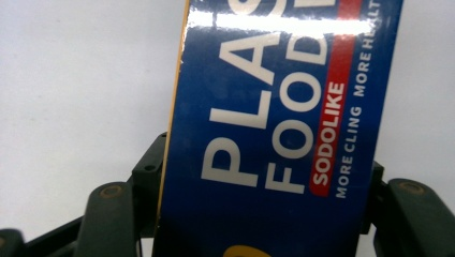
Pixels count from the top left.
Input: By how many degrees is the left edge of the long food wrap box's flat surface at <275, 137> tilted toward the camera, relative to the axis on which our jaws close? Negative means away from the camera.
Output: -3
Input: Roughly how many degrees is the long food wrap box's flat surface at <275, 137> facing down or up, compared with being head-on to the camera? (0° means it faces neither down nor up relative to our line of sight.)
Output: 6 degrees down
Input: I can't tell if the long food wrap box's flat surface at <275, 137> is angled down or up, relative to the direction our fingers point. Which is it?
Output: up
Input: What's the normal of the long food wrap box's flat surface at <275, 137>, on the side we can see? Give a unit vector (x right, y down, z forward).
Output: x=-0.04, y=0.06, z=-1.00
